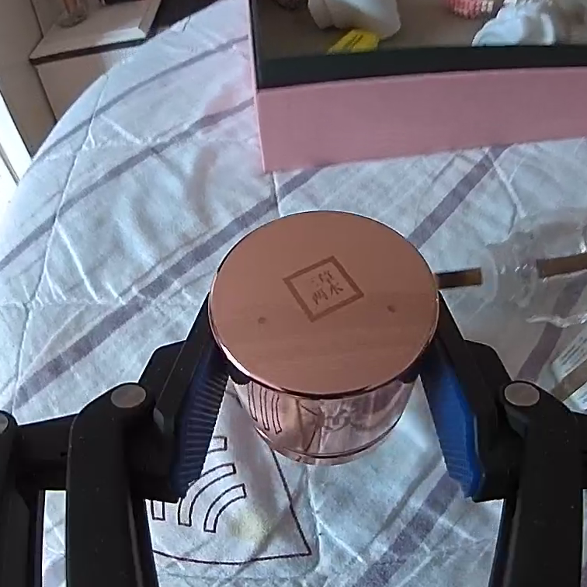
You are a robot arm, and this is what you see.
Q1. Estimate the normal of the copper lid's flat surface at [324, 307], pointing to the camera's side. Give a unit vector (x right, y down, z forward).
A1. x=-0.09, y=-0.48, z=-0.87

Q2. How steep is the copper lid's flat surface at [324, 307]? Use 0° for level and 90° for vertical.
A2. 4 degrees

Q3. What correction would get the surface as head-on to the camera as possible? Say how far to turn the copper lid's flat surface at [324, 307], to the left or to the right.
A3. Turn it right by 2 degrees

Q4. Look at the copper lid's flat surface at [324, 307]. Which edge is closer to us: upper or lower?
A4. Lower

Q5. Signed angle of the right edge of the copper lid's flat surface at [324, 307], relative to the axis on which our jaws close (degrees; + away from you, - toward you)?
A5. -3

